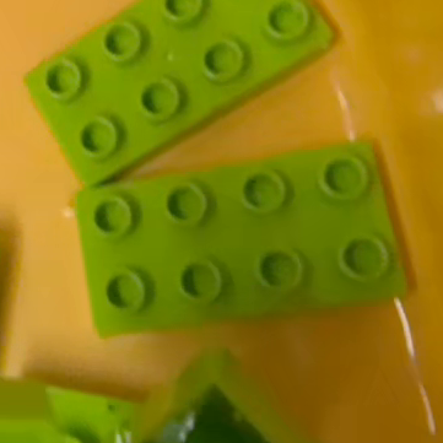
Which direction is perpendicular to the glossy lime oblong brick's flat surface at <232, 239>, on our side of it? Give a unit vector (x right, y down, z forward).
(0.01, -0.12, -0.99)

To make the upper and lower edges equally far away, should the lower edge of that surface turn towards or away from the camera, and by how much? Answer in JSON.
{"turn": "away", "degrees": 6}

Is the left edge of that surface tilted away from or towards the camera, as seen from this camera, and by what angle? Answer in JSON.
{"direction": "towards", "degrees": 1}

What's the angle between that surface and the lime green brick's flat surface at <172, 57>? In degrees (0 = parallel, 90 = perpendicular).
2 degrees

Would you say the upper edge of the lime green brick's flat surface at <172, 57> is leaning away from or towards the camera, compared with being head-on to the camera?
away

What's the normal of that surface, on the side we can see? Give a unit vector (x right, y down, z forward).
(0.05, -0.14, -0.99)

